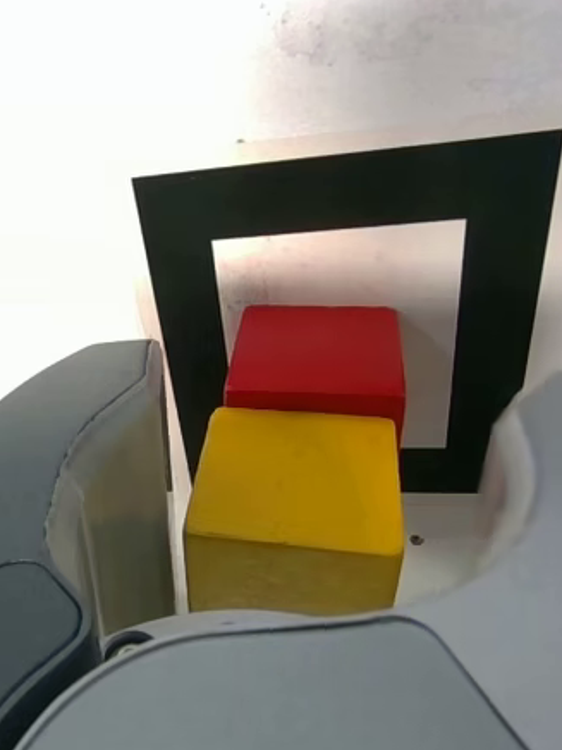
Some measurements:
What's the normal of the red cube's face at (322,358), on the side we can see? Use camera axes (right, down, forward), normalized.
(-0.01, -0.83, -0.56)
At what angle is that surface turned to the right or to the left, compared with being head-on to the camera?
right by 3 deg
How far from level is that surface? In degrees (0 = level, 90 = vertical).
89 deg
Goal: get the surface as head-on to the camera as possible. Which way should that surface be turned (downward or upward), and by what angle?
turn it down by 57 deg
